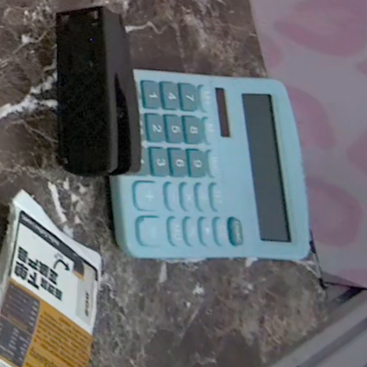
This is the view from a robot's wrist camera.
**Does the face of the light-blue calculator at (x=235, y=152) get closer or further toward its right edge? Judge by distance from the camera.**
Further

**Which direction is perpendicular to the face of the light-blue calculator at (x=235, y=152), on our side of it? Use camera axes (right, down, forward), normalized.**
[0.81, 0.01, -0.58]

